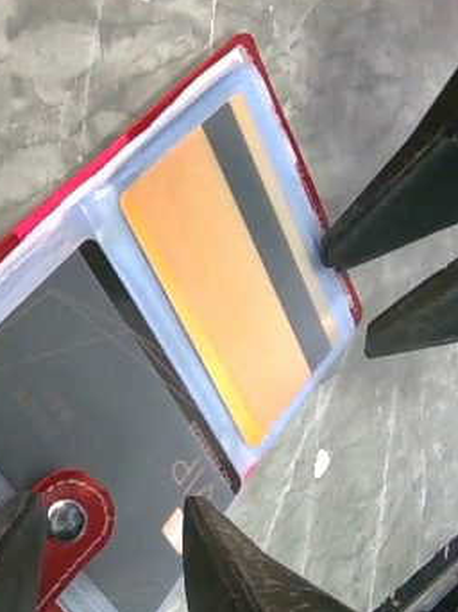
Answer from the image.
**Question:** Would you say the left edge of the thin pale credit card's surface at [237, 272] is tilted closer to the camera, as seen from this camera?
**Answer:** yes

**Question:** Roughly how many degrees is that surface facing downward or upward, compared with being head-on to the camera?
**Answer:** upward by 4°

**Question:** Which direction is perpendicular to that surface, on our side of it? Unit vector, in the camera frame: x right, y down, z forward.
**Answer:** [0.75, -0.01, -0.67]

